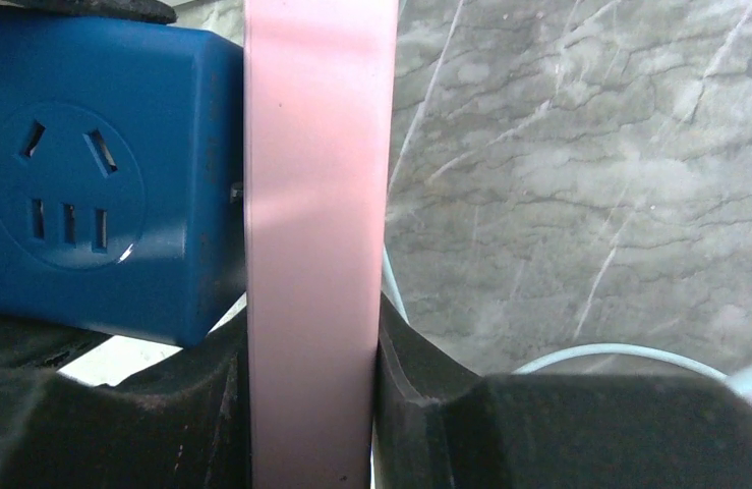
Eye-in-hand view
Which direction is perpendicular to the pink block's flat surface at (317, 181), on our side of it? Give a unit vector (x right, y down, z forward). x=0.10, y=0.24, z=-0.97
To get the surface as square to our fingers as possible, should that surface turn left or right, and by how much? Turn it 2° left.
